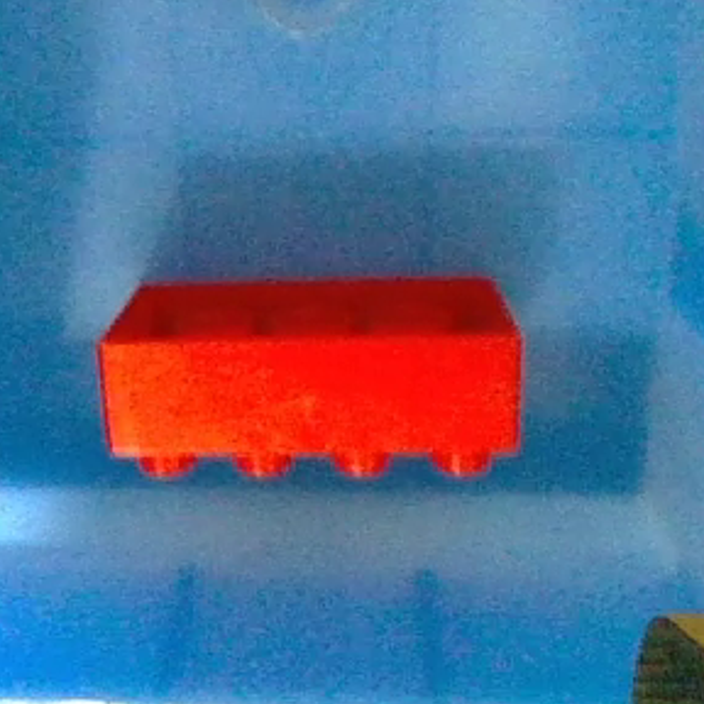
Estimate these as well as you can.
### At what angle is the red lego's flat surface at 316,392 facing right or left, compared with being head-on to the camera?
2 degrees left

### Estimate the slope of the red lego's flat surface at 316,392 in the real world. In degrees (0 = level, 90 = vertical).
4 degrees

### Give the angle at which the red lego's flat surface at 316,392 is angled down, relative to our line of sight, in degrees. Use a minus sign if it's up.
20

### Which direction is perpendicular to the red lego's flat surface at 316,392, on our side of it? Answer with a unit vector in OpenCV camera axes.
x=0.00, y=0.30, z=-0.95

